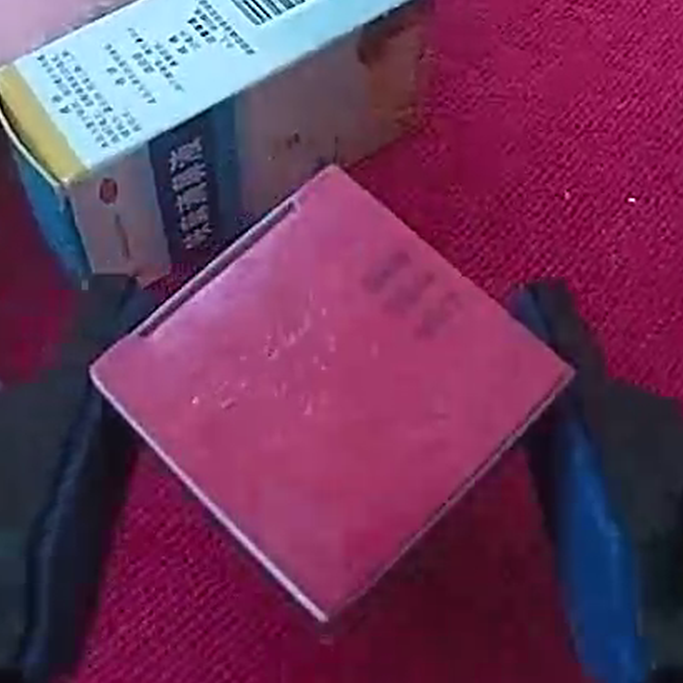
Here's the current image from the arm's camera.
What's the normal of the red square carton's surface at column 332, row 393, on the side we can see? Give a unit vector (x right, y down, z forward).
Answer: x=0.05, y=-0.36, z=-0.93
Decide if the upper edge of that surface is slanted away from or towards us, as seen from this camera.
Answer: away from us
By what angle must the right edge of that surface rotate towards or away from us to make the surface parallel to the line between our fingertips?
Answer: turn it 2 deg towards us
